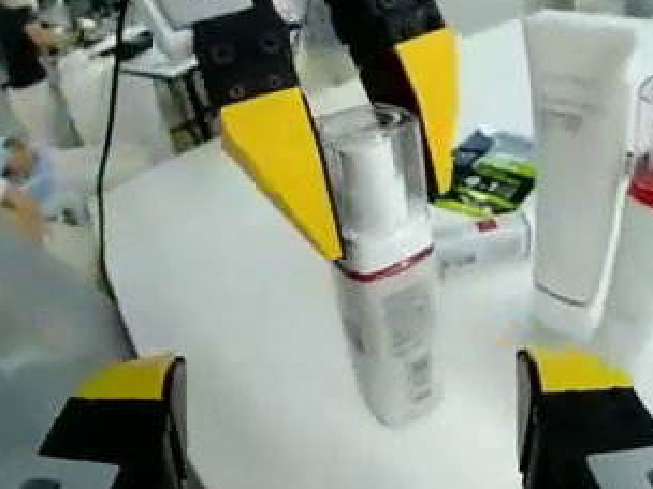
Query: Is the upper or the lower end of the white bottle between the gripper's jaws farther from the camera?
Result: Lower
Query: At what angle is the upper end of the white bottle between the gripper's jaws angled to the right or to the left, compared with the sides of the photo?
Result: Left by 4 degrees
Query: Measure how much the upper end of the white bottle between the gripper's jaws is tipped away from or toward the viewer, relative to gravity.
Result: Away by 6 degrees
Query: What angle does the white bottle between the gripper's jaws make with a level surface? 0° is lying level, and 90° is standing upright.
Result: 81 degrees
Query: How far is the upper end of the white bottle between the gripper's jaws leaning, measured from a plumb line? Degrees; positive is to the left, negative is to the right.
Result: -6
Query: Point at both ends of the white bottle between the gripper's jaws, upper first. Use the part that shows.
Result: (374, 106) and (395, 425)
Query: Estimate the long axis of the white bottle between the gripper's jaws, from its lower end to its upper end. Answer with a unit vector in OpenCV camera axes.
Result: (-0.11, -0.86, -0.50)
